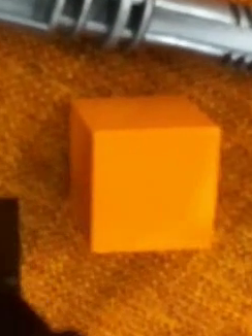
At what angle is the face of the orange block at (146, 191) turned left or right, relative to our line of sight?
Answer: 13° right
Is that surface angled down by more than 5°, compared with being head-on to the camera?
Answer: yes
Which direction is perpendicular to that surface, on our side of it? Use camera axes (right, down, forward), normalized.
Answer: x=0.19, y=0.37, z=-0.91
